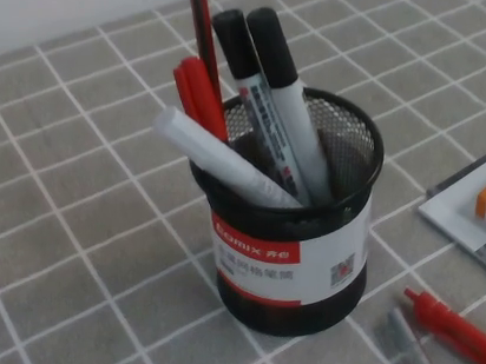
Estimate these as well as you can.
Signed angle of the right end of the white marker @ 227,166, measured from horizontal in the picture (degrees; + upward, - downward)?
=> -37
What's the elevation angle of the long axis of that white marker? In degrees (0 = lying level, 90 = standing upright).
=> 52 degrees
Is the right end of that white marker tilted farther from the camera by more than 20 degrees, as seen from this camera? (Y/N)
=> Y
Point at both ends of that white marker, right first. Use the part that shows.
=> 293,215 and 159,115
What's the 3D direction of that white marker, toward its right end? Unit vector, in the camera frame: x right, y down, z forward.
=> [0.66, 0.50, 0.56]
